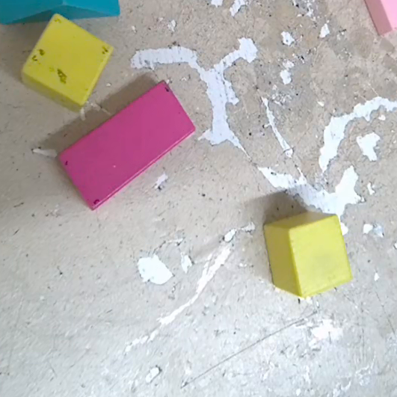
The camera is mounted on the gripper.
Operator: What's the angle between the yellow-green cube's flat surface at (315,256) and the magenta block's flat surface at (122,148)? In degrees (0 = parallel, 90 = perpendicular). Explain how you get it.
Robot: Normal (right, down, forward): [0.30, 0.02, -0.96]
Other normal: [0.30, 0.04, -0.95]
Result: 1 degree
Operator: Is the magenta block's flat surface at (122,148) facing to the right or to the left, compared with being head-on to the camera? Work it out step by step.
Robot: Normal (right, down, forward): [0.30, 0.04, -0.95]
Result: right
